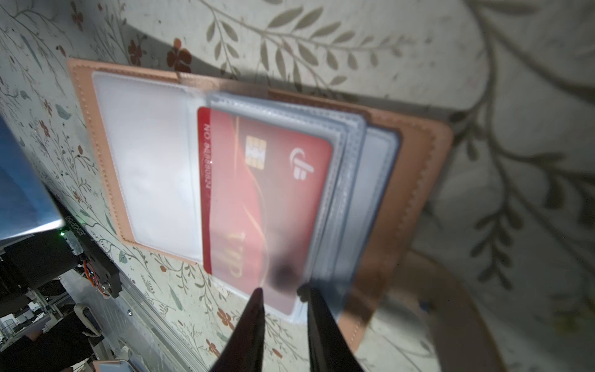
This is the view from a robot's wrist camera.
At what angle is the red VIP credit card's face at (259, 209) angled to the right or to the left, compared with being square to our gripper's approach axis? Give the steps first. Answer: Normal (right, down, forward): [-0.33, 0.38, -0.86]
Fingers: [-0.03, -0.46, 0.89]
Result: 21 degrees to the left
